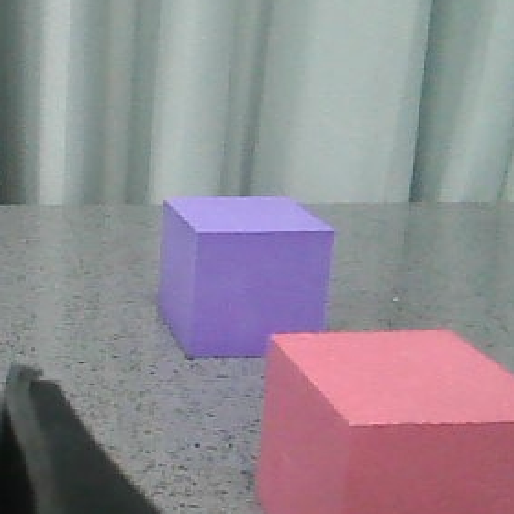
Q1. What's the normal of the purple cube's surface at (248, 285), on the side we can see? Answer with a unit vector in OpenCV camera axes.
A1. (0.29, 0.33, -0.90)

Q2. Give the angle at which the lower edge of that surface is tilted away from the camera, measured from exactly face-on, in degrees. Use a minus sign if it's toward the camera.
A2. 22

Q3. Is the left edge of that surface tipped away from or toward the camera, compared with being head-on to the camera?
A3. toward

